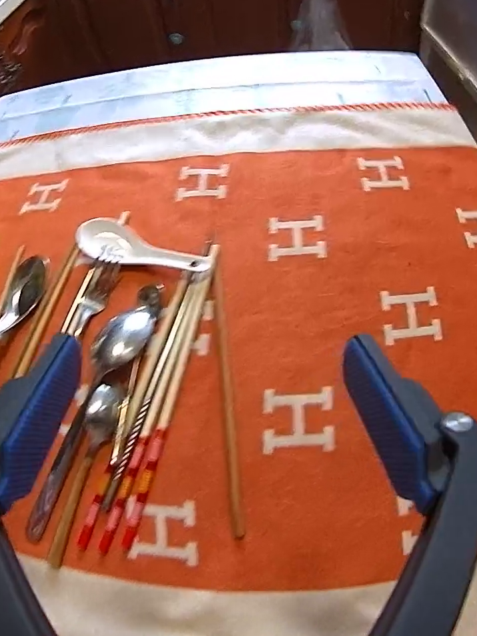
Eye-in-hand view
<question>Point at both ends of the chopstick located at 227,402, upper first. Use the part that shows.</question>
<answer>215,263 and 239,538</answer>
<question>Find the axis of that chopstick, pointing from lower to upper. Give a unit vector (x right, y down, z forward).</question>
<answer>[-0.10, -0.89, 0.44]</answer>
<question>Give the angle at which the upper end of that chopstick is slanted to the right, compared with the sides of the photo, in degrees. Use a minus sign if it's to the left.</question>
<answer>-5</answer>
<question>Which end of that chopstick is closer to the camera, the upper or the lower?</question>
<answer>lower</answer>
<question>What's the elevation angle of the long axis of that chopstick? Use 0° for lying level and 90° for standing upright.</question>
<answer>0°</answer>
